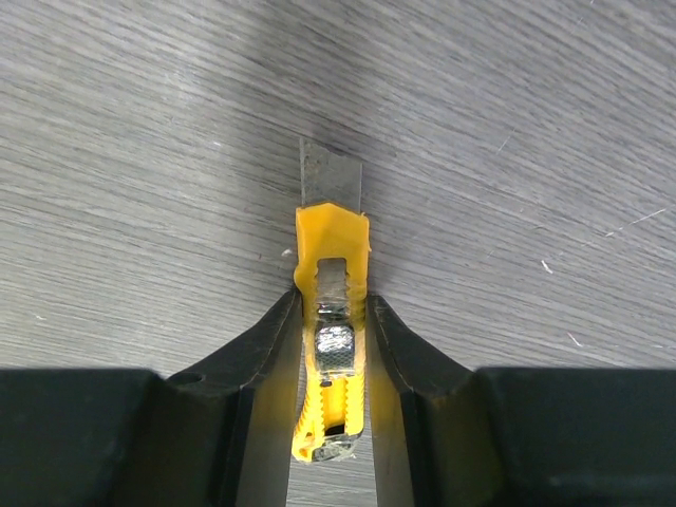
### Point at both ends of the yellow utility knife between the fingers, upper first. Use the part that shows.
(x=329, y=139) and (x=337, y=460)

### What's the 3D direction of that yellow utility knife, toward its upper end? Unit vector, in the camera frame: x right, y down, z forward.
x=-0.02, y=-0.92, z=-0.40

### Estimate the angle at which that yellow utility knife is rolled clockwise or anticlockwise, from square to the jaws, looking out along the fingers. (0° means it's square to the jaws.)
1° anticlockwise

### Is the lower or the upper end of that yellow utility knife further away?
Lower

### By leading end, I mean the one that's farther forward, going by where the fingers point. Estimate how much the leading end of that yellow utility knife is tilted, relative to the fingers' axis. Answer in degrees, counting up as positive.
63

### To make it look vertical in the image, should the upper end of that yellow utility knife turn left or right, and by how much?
Turn it 1° right

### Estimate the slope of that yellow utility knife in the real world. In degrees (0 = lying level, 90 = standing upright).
11°

